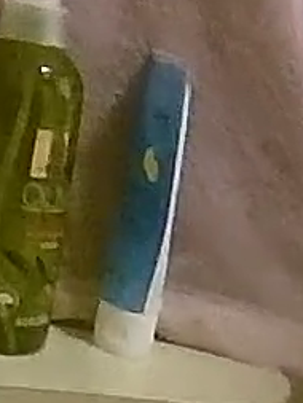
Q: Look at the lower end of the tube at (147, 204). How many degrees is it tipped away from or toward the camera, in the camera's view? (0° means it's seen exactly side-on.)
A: 3° away from the camera
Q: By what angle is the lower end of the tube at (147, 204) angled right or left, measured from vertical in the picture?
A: 10° left
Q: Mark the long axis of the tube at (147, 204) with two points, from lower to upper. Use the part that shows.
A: (118, 353) and (172, 55)
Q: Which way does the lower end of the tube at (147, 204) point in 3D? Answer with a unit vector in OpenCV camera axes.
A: [-0.21, 0.98, 0.05]
